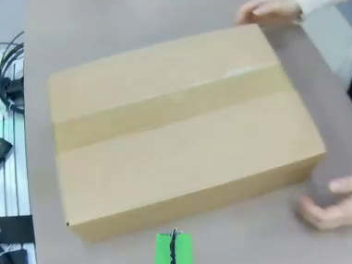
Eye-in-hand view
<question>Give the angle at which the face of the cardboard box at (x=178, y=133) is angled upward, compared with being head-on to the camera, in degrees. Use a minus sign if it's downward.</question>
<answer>30</answer>
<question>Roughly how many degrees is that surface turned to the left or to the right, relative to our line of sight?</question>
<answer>left by 3 degrees</answer>
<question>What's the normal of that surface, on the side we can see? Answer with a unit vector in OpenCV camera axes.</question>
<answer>(-0.05, -0.50, -0.86)</answer>
